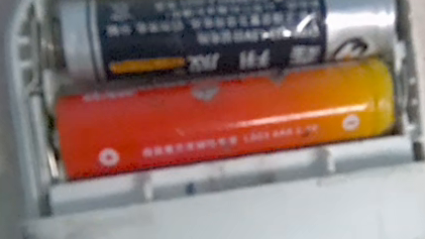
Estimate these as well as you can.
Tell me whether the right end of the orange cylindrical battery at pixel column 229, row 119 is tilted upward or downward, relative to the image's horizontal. up
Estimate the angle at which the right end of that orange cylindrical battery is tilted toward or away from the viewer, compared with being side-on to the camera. away by 1°
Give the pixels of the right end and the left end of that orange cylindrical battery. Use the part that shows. column 394, row 95 and column 57, row 143
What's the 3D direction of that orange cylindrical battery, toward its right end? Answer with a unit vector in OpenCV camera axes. x=0.99, y=-0.14, z=0.00
